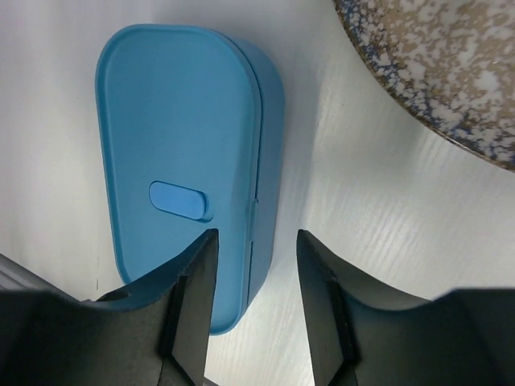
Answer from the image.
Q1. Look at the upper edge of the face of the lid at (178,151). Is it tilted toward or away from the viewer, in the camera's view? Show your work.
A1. Normal (right, down, forward): (-0.42, 0.31, -0.85)
Result: toward

